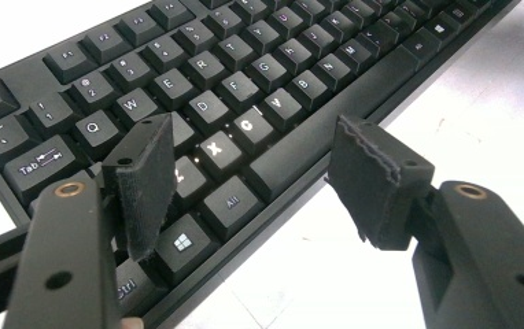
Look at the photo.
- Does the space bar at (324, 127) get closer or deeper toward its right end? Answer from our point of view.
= Deeper.
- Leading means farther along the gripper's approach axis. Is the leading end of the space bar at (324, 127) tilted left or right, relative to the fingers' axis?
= Right.
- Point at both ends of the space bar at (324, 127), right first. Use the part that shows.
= (409, 53) and (253, 188)
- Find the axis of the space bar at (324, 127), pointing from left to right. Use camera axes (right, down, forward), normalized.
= (0.69, -0.58, 0.44)
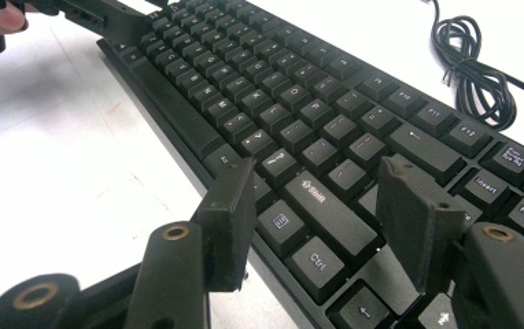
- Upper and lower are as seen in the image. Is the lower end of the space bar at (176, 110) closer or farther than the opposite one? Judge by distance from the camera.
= Closer.
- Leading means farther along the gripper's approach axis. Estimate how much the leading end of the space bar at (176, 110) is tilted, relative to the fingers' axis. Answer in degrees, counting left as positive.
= 42
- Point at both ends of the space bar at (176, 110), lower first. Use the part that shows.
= (212, 151) and (136, 65)
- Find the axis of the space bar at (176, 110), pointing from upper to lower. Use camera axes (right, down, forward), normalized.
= (0.57, 0.57, -0.59)
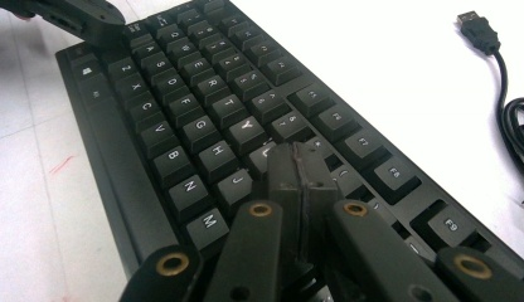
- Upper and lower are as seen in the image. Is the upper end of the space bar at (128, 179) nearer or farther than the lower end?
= Farther.
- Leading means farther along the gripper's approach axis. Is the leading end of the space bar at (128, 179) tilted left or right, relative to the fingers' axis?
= Left.
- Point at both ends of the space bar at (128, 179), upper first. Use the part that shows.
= (98, 103) and (158, 253)
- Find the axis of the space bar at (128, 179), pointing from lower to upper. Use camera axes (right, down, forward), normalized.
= (-0.53, -0.70, 0.48)
